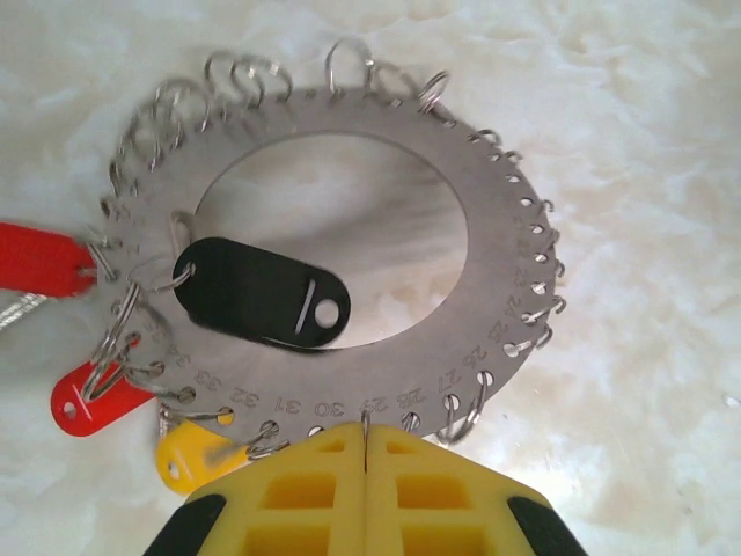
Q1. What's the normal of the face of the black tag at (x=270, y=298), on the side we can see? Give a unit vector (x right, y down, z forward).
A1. x=0.29, y=-0.37, z=-0.88

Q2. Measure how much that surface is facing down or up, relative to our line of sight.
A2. 20 deg up

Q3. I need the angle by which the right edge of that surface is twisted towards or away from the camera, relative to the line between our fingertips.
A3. 16 deg away from the camera

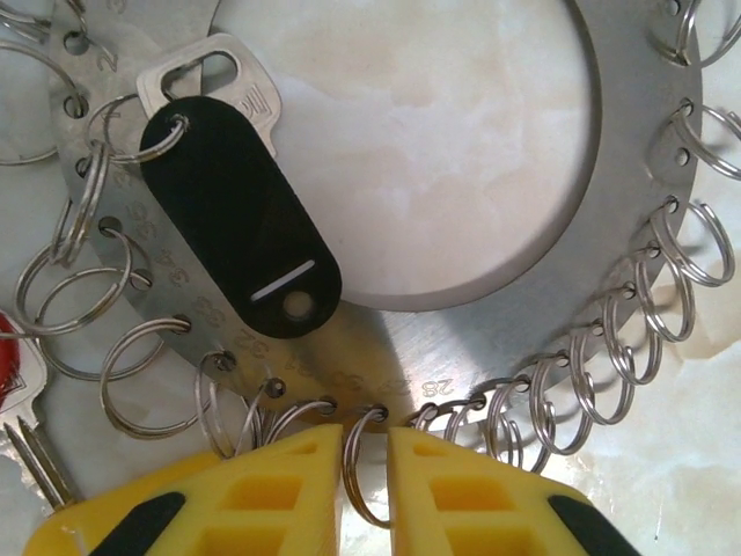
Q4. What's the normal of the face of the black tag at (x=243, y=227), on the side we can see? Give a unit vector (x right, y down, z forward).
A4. x=0.15, y=0.24, z=-0.96

